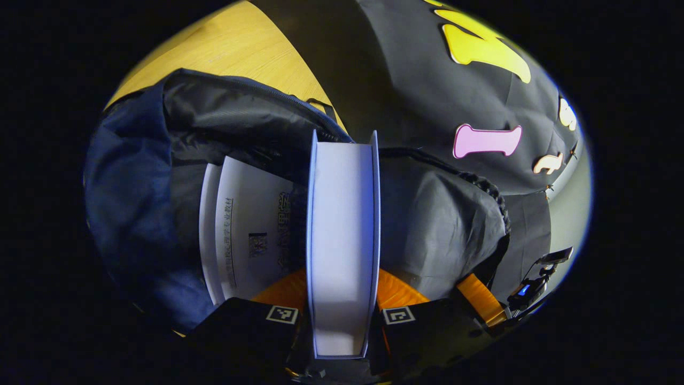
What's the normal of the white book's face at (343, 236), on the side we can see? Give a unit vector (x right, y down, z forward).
(0.01, -0.19, -0.98)
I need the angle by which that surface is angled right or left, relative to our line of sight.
1° right
